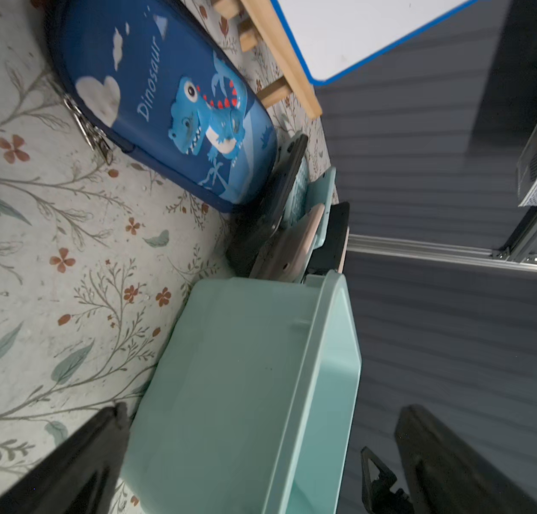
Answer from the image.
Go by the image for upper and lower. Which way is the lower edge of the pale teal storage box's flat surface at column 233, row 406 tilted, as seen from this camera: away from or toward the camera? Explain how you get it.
Normal (right, down, forward): x=-0.43, y=-0.57, z=-0.70
Result: toward the camera
